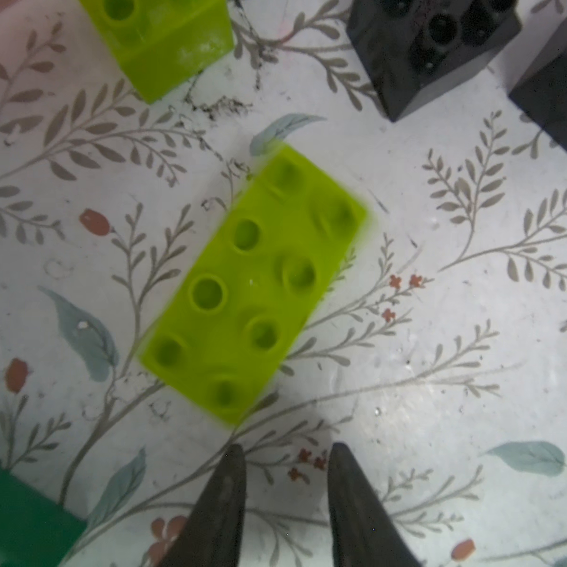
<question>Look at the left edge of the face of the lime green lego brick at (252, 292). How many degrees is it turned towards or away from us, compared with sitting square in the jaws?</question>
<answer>Towards by 1 degree</answer>
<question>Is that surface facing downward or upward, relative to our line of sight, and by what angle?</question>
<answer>0 degrees</answer>
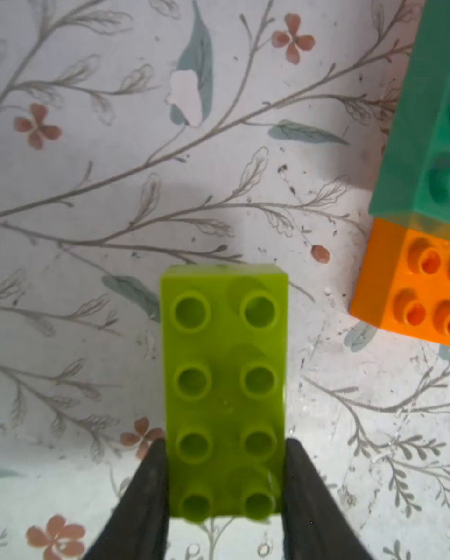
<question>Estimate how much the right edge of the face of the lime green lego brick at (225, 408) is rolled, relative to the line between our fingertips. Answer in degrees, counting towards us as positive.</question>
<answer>-2</answer>
